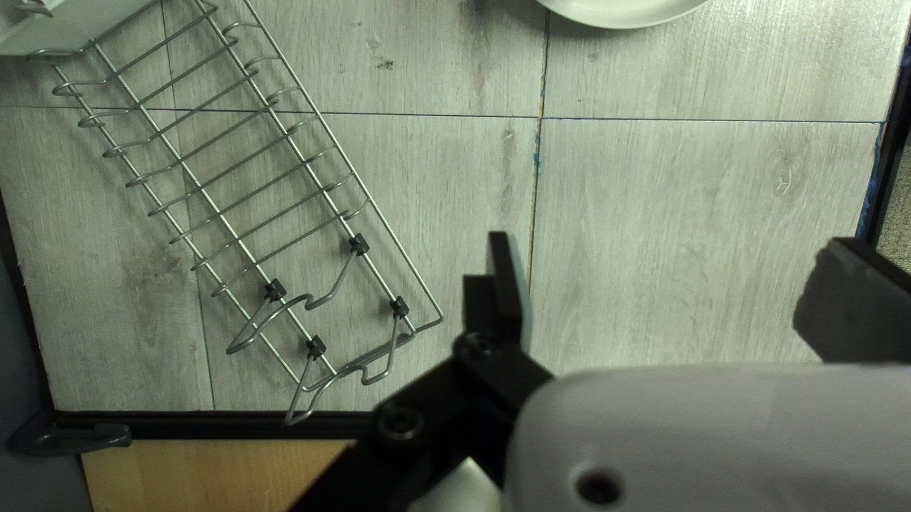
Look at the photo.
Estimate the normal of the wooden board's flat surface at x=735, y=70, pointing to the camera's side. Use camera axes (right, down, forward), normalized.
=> x=0.04, y=0.31, z=-0.95
